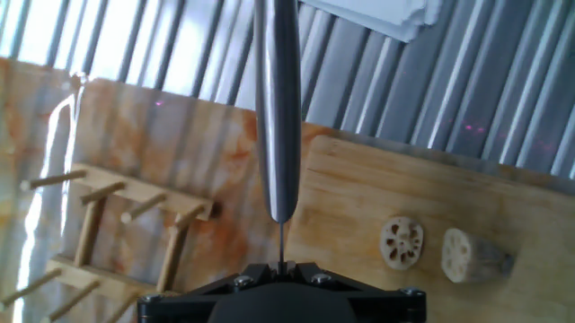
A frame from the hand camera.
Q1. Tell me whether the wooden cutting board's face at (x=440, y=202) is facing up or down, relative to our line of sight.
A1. Down

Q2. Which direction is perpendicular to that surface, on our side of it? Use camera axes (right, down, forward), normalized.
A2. (-0.02, 0.09, -1.00)

